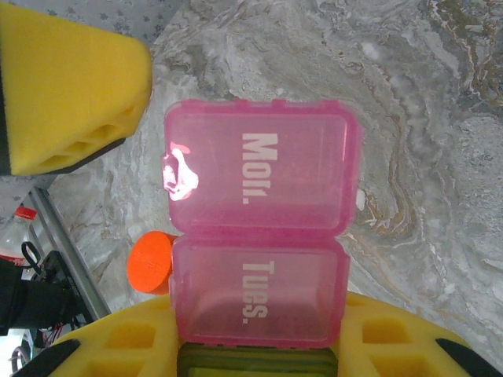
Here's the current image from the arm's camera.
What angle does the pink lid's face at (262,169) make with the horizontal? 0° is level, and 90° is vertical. 51°
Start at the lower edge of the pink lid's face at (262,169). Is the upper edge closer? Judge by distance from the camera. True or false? true
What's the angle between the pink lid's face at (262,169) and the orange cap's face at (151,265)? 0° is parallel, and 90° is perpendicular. 48°
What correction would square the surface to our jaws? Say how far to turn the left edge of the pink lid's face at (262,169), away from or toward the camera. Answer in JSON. {"turn": "toward", "degrees": 1}
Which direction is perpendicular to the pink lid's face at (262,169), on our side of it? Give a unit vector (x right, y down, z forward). (-0.02, 0.34, -0.94)
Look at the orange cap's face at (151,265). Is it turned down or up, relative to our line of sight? up
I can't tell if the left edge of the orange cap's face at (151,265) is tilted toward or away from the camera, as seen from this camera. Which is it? away
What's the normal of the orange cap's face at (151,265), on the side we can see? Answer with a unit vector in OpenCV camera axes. (-0.47, -0.32, -0.82)
